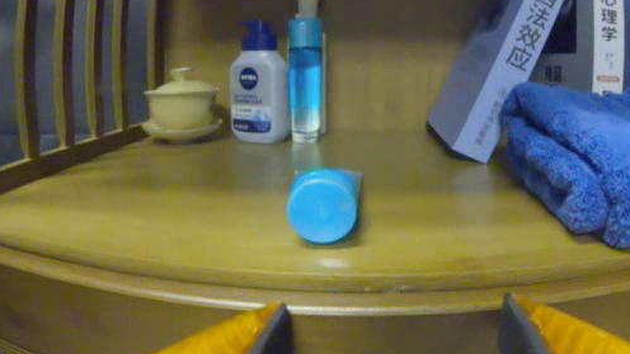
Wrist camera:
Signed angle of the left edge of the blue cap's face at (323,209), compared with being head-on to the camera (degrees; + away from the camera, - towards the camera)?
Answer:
4
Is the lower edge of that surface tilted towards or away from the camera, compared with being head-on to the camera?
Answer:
away from the camera
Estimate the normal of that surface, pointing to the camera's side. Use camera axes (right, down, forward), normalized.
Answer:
[-0.09, 0.24, -0.97]
